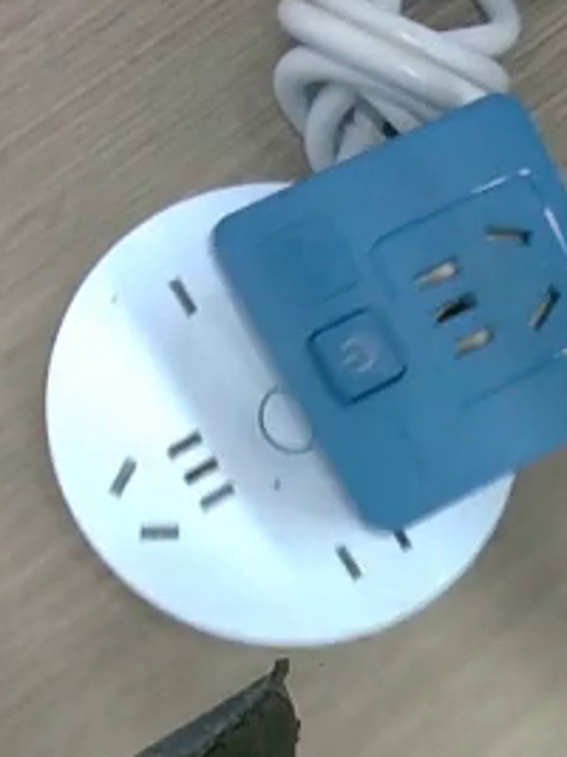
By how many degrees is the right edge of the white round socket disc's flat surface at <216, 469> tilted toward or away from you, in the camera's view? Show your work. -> Normal (right, down, forward): x=-0.05, y=-0.08, z=-1.00
Result: toward by 6 degrees
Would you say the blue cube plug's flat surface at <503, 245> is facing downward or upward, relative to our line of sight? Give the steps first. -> Normal (right, down, forward): x=-0.03, y=-0.08, z=-1.00
Result: up
